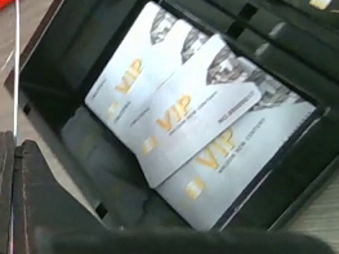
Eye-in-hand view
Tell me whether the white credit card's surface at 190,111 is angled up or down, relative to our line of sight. Up
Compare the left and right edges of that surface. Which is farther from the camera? Left
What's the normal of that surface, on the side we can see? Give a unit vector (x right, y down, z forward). (-0.62, -0.19, -0.76)
